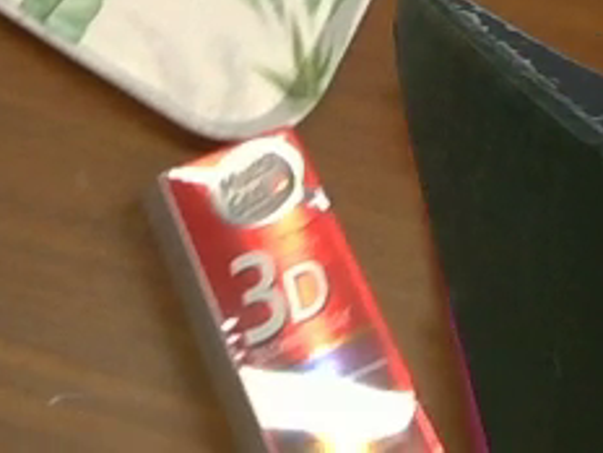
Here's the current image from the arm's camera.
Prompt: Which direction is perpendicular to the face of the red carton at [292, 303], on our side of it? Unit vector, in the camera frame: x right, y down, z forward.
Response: x=0.30, y=-0.21, z=-0.93

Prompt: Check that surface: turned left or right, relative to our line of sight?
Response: right

